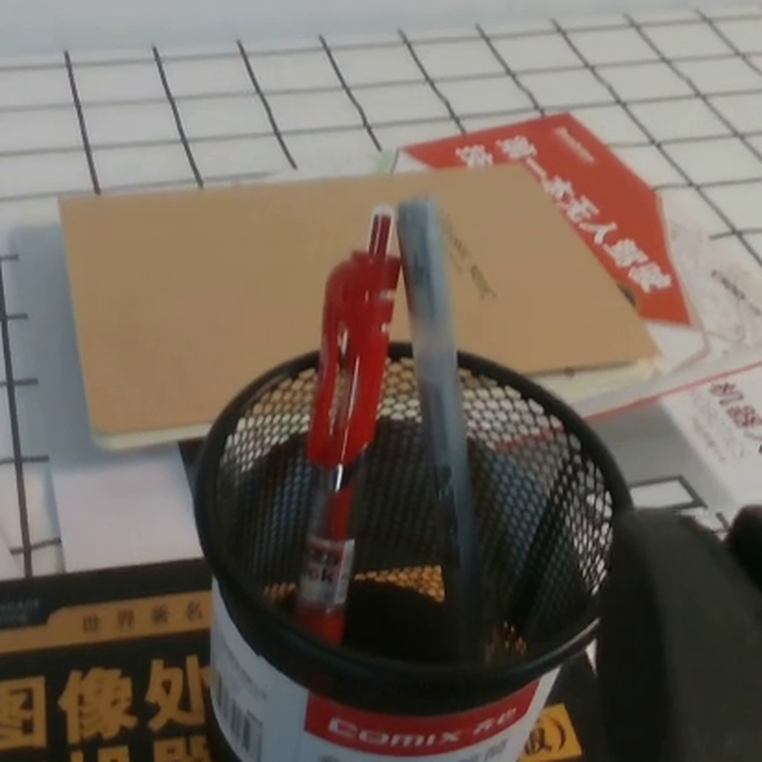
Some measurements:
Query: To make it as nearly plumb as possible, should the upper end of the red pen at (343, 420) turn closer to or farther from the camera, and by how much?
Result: turn it 33° closer to the camera
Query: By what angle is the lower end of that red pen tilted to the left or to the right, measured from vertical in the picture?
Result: 8° to the left
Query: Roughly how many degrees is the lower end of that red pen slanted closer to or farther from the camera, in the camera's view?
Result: 13° farther from the camera
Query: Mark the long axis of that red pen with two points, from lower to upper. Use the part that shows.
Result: (314, 638) and (371, 207)
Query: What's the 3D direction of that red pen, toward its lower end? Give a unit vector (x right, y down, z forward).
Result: [-0.13, 0.98, 0.17]
